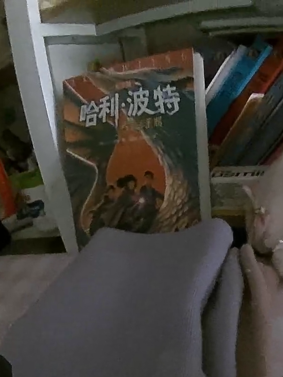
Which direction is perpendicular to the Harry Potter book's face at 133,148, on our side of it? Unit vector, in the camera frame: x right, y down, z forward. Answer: [-0.56, 0.12, -0.82]
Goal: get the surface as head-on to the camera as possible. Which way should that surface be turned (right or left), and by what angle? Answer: Turn it right by 35 degrees.
